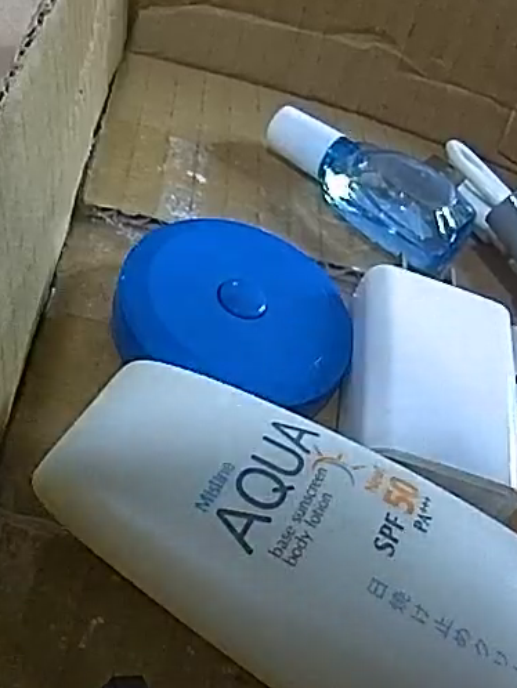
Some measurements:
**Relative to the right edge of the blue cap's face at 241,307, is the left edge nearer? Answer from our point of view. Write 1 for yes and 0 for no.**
1

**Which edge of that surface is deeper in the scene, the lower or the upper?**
upper

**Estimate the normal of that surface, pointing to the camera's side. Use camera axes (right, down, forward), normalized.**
(0.30, -0.62, -0.72)

